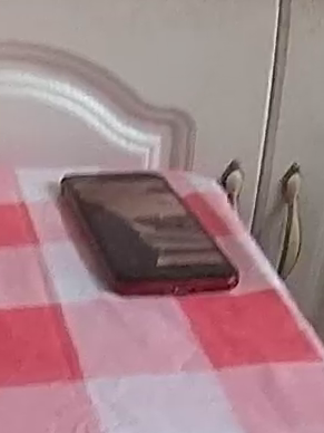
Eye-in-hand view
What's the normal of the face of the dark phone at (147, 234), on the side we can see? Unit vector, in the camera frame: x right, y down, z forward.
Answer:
[0.11, -0.90, -0.43]
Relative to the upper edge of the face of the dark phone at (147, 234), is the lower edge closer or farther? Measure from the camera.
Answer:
Closer
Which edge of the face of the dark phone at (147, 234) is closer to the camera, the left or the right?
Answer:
The left edge
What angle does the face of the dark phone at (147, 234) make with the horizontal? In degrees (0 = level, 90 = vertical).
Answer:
1 deg
